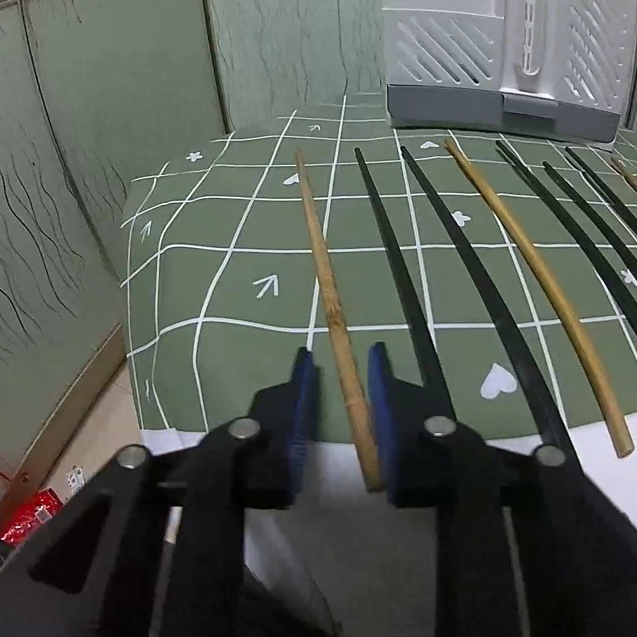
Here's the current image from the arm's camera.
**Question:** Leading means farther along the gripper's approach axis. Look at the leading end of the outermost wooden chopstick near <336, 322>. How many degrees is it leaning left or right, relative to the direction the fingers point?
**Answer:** left by 11 degrees

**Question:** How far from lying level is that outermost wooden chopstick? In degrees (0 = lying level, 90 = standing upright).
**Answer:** 1 degree

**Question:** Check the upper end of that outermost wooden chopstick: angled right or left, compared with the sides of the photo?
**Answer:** left

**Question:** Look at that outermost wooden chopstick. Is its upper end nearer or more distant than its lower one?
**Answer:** more distant

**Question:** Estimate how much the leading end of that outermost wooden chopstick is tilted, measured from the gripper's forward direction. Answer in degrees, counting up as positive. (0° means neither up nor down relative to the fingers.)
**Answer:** 26

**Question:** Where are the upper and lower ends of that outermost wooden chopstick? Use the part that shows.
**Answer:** <297, 152> and <376, 491>

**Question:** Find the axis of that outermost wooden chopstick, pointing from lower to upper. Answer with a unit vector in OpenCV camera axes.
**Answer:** [-0.14, -0.74, 0.65]

